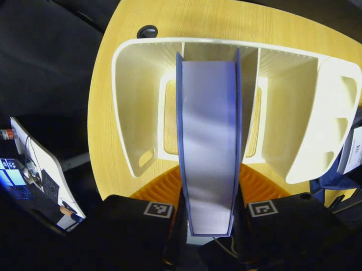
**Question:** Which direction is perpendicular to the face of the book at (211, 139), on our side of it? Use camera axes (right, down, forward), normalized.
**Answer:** (-0.19, 0.26, -0.95)

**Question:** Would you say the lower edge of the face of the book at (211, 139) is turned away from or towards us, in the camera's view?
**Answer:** away

